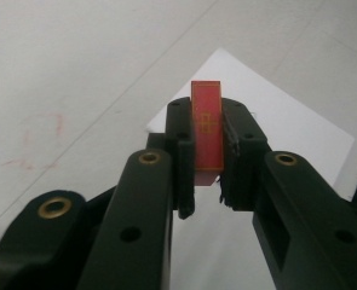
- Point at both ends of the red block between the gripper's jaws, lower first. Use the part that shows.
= [211, 185] and [204, 80]
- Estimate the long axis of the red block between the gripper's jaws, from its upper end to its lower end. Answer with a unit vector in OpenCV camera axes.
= x=0.04, y=0.97, z=-0.23
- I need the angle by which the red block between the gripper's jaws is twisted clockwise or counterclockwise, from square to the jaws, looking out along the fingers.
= counterclockwise by 3 deg
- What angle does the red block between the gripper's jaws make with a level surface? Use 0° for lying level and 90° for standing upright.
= 9 deg
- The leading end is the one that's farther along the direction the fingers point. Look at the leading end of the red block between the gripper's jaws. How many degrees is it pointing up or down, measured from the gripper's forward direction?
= up by 59 deg
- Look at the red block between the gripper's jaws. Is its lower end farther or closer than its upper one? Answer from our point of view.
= closer
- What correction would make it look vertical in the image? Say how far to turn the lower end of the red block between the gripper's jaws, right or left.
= turn it left by 4 deg
